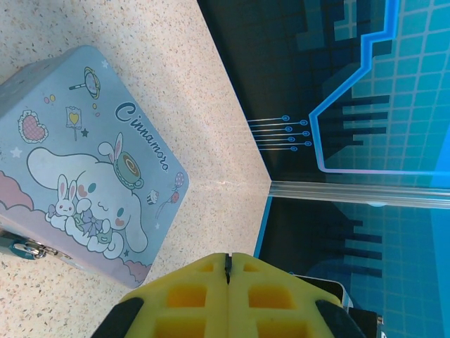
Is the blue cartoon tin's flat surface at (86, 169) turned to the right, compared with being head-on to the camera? Yes.
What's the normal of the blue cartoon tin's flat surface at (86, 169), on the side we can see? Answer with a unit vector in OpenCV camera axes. x=0.88, y=0.03, z=-0.46
